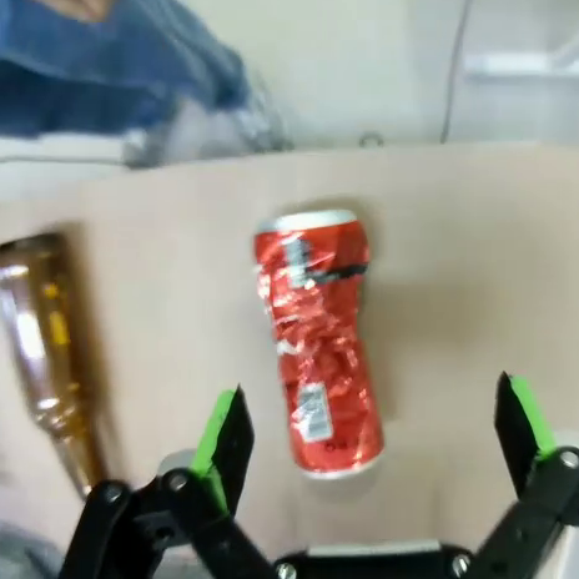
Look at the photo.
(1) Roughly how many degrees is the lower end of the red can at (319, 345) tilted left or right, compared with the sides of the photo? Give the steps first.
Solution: Ends: lower (340, 476); upper (300, 213)
Result: 9 degrees right
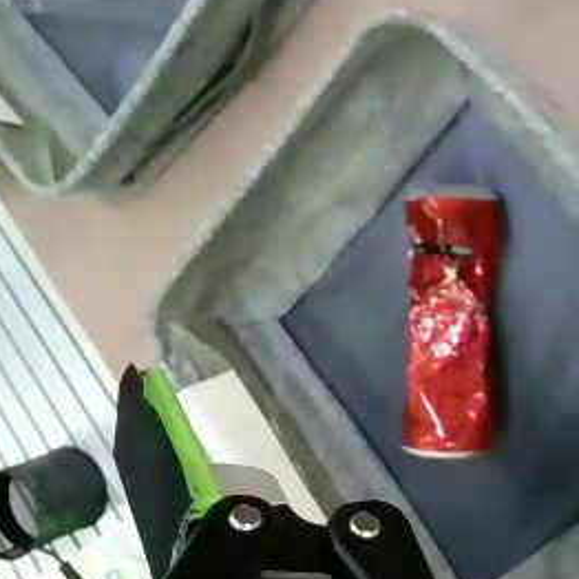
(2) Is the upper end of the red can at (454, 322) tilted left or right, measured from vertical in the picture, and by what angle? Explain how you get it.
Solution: Ends: upper (455, 188); lower (442, 455)
Result: 3 degrees right
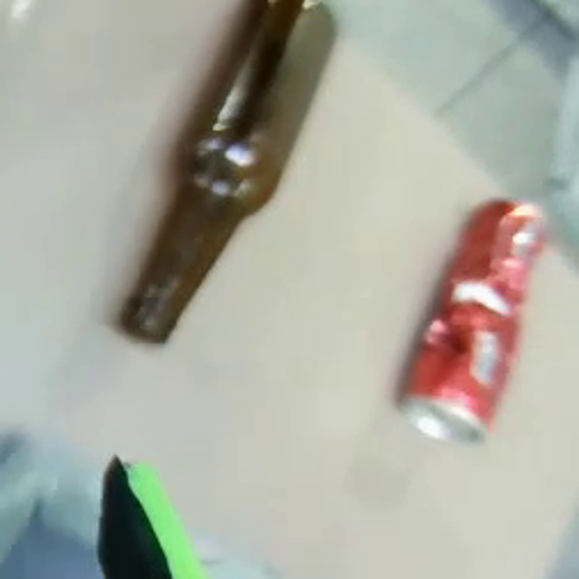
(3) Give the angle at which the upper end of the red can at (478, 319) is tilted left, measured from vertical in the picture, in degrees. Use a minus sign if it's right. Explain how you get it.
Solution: Ends: upper (510, 196); lower (438, 439)
Result: -17
